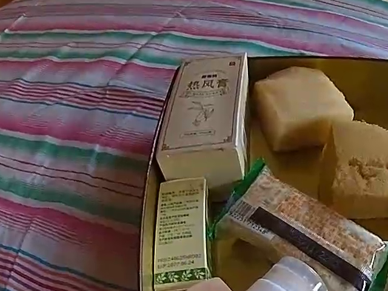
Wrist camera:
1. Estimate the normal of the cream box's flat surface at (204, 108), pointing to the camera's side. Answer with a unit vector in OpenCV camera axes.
(-0.24, -0.68, -0.70)
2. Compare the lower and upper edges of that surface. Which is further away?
Upper
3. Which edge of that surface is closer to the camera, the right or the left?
Right
